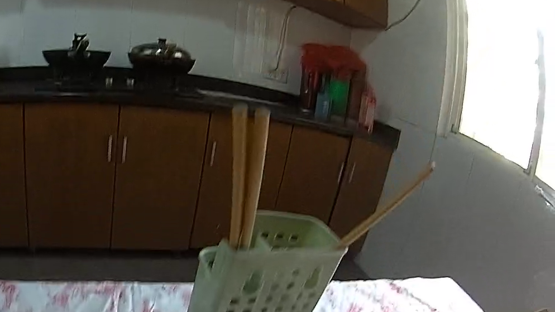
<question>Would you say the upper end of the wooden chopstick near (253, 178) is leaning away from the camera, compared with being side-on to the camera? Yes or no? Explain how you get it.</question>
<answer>Ends: upper (259, 107); lower (243, 249)
Axis, lower to upper (right, down, forward): x=0.15, y=-0.78, z=-0.60
Result: no</answer>
